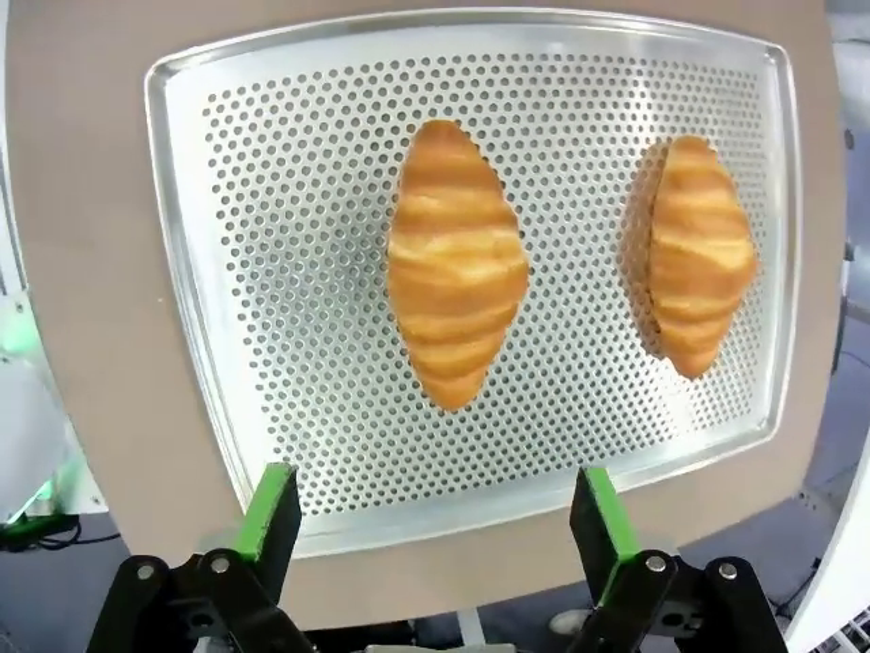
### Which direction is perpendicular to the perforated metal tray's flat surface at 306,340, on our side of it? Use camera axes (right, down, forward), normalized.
[0.15, 0.28, -0.95]

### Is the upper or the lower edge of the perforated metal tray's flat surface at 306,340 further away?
the lower edge

